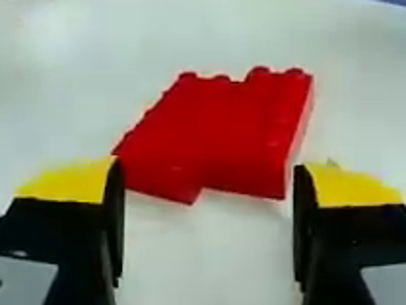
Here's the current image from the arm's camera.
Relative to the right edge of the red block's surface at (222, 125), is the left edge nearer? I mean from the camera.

no

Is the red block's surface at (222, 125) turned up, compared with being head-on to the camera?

yes

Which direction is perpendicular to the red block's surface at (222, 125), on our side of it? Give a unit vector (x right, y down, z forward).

x=-0.14, y=-0.74, z=-0.66

